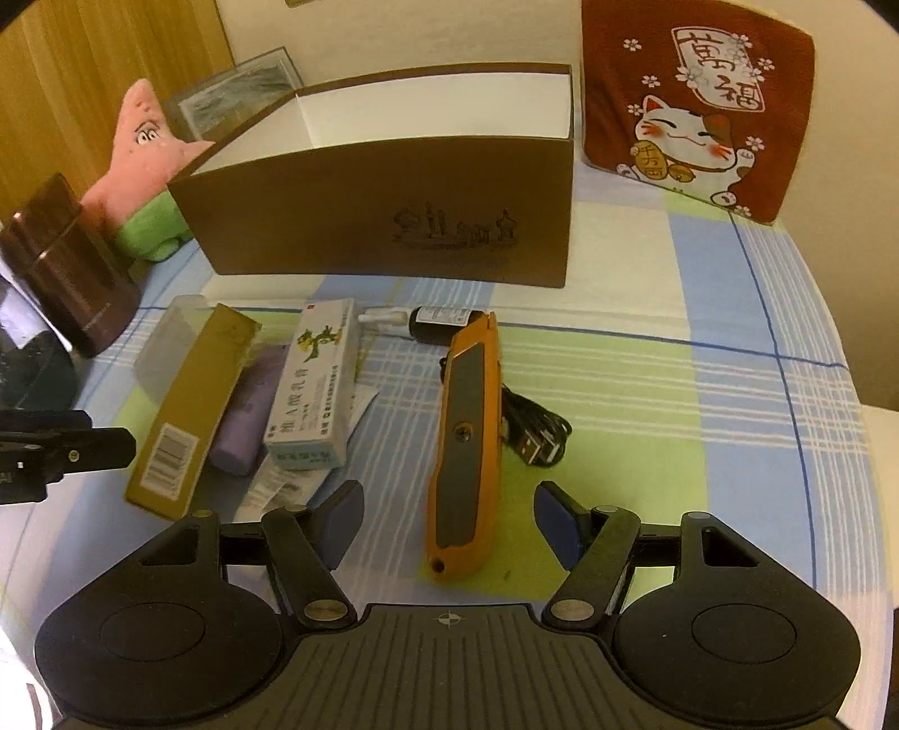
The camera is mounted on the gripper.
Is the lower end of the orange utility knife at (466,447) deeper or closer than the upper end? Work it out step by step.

Ends: lower (454,581); upper (477,312)
Axis, upper to lower (right, down, forward): (-0.10, 0.86, -0.51)
Result: closer

